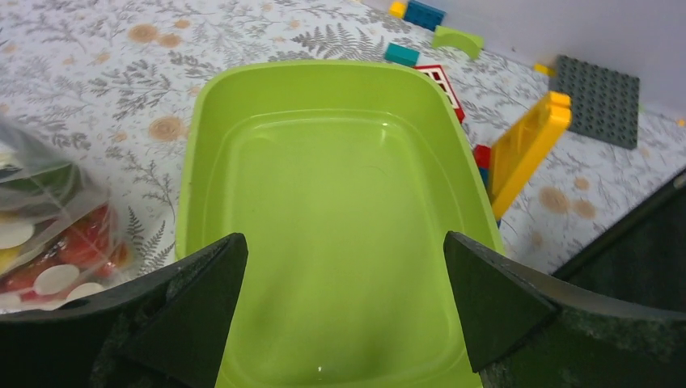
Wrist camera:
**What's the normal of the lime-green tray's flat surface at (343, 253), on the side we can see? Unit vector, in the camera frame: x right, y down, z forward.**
(0.09, -0.47, -0.88)

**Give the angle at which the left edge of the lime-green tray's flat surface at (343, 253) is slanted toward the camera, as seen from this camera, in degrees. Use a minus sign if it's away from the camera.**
6

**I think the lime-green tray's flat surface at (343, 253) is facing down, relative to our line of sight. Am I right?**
no

